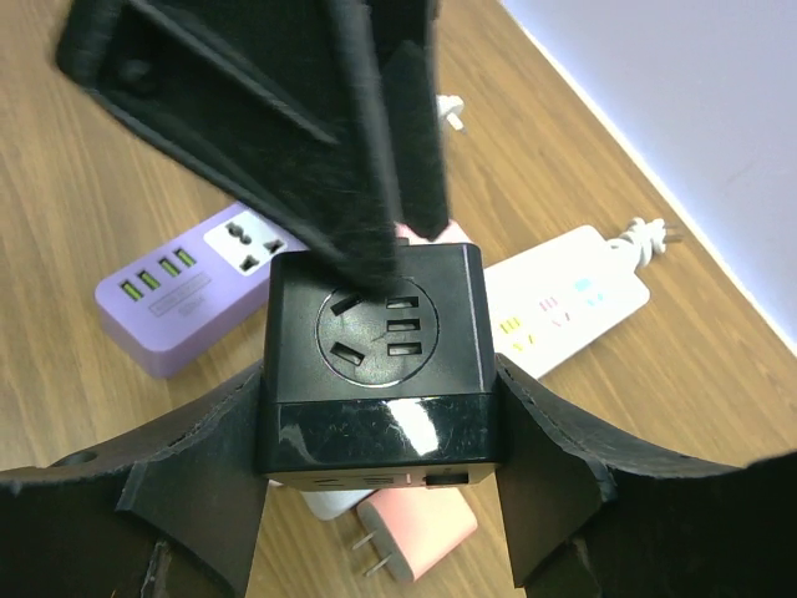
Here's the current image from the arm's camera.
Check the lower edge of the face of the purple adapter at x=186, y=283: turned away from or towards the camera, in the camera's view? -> Towards
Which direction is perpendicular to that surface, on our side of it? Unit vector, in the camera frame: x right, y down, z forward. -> [0.36, -0.49, -0.79]
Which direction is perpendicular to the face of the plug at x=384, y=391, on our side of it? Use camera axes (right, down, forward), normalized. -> [-0.02, -0.40, -0.92]
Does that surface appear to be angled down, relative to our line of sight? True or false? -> False
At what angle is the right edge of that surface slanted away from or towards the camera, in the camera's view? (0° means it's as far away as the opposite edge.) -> Towards by 3 degrees
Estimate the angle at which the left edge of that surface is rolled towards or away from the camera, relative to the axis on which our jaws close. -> 0 degrees
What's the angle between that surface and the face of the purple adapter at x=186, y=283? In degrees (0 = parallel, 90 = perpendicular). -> 23 degrees
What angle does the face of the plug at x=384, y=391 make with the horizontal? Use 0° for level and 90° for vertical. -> 24 degrees
